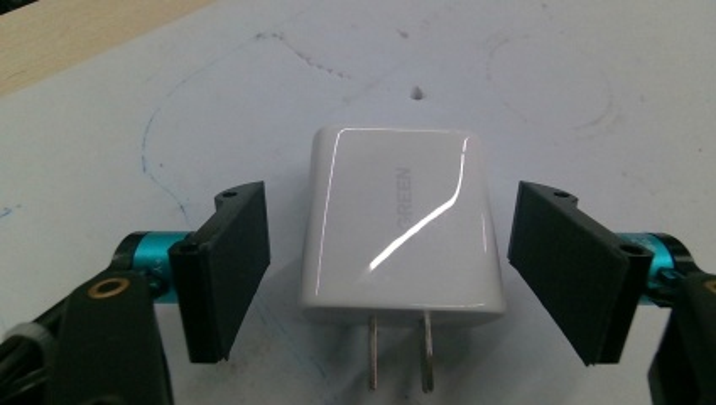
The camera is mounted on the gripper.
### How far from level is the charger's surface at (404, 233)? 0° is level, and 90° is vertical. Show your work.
Normal (right, down, forward): (0.03, -0.43, -0.90)
Up: (0.04, -0.45, -0.89)
Result: 1°

